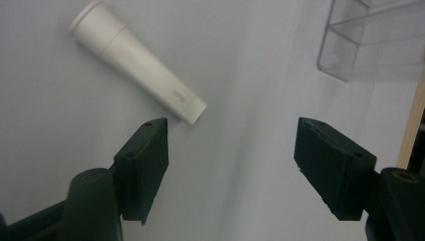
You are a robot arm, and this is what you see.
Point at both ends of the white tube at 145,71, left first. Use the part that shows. 78,14 and 199,116
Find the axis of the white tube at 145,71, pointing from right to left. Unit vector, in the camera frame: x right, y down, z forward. x=-0.67, y=-0.58, z=-0.45
